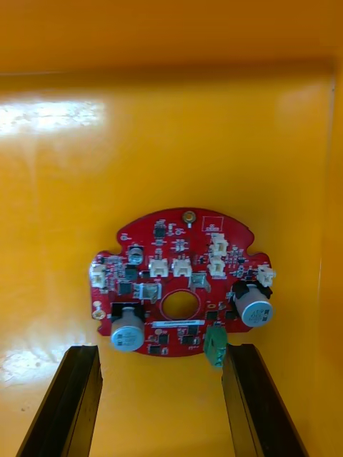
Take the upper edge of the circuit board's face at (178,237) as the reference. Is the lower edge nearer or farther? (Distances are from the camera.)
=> Farther.
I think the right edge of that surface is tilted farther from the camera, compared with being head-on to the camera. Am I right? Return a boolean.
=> True
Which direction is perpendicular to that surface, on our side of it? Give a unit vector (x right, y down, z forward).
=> x=0.12, y=0.41, z=-0.90
